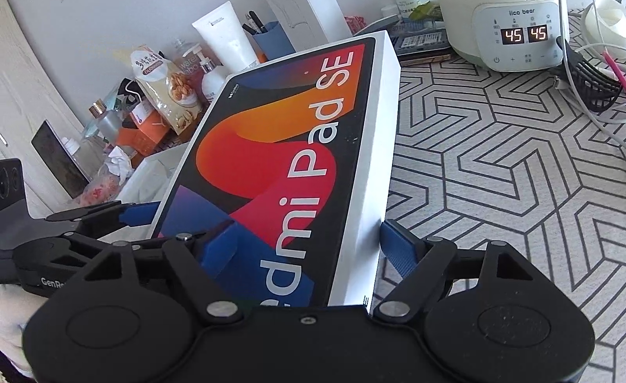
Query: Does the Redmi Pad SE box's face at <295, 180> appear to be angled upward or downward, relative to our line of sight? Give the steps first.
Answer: Normal (right, down, forward): x=-0.44, y=-0.48, z=-0.76
Result: Upward.
